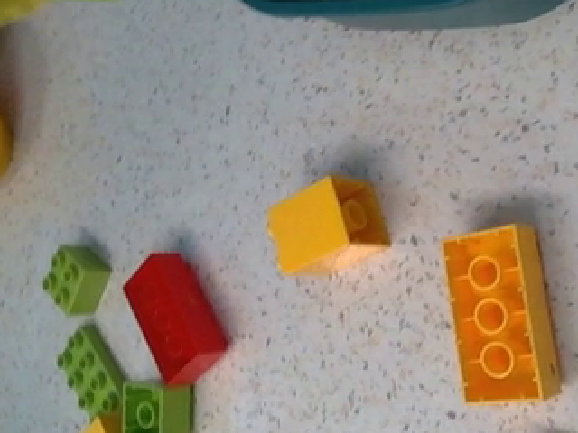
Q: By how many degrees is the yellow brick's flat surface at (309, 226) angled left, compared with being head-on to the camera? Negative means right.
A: 40
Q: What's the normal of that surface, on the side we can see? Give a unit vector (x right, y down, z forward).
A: [-0.66, -0.07, -0.75]
